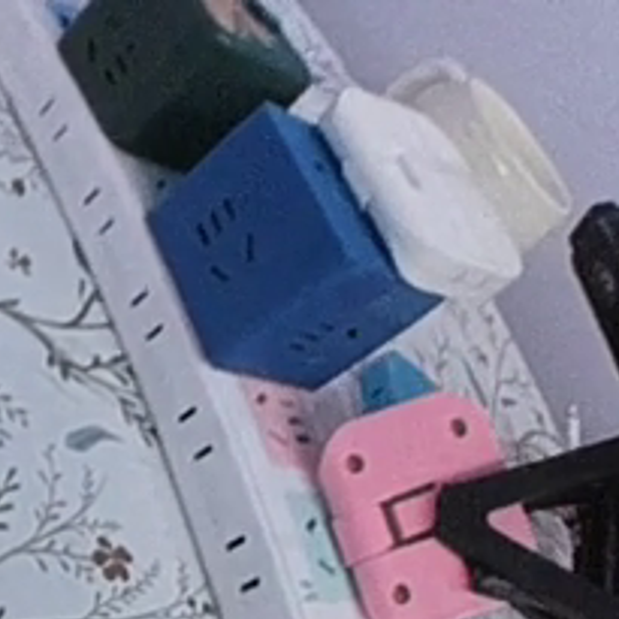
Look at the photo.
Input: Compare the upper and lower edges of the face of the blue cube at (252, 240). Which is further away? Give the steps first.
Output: Normal (right, down, forward): (-0.57, -0.10, -0.81)
Result: upper
